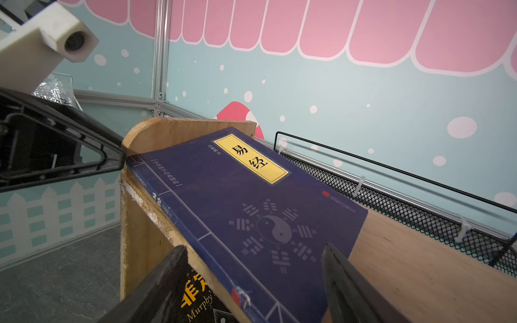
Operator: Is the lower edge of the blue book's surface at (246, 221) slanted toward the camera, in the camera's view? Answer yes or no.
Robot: yes
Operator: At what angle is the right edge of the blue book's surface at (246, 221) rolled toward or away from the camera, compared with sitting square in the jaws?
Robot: 9° away from the camera
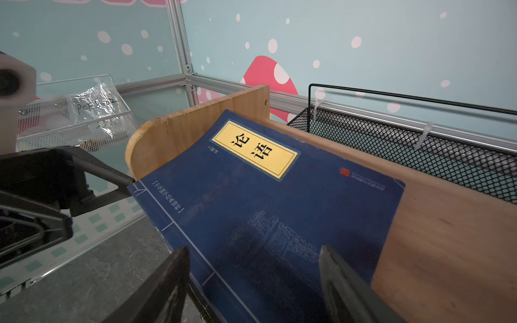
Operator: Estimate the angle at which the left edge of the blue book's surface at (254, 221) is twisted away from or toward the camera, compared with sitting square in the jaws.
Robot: 8° away from the camera
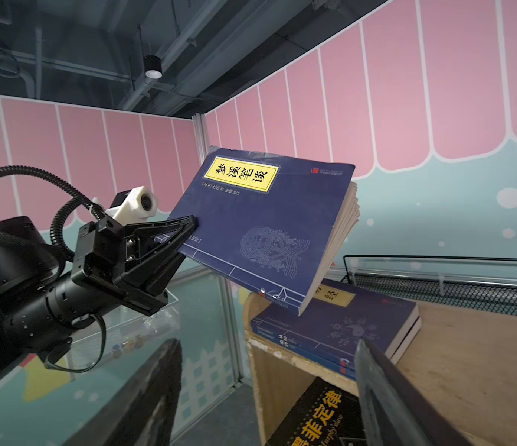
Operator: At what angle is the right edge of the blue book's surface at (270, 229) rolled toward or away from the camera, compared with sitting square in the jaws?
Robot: 21° toward the camera
